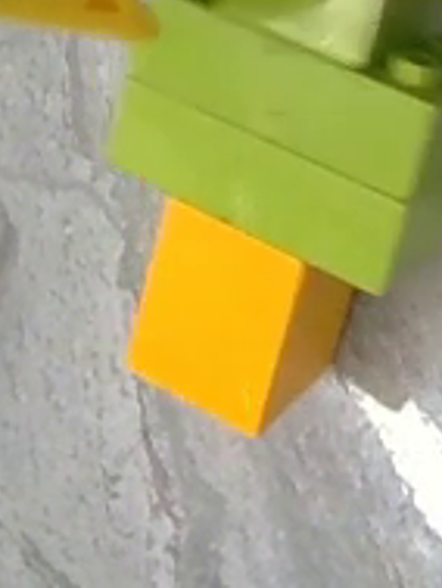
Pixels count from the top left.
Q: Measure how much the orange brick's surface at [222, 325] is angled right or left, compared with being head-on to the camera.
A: 33 degrees left.
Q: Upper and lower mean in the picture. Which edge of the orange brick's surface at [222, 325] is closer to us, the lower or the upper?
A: Upper.
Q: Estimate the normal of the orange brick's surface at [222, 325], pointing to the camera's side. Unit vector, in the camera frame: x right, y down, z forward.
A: (-0.51, 0.32, -0.80)
